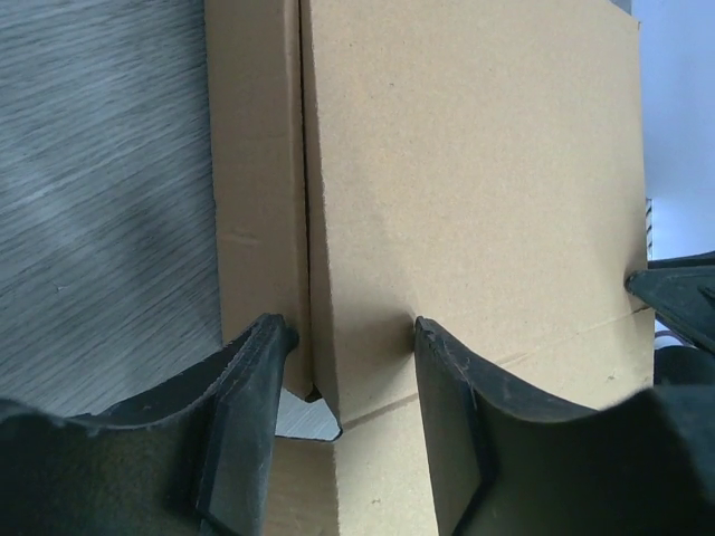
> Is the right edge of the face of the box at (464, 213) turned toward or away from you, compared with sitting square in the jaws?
Away.
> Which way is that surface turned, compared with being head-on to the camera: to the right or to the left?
Right.
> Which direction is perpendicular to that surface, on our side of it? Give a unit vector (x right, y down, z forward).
x=0.62, y=0.00, z=-0.78
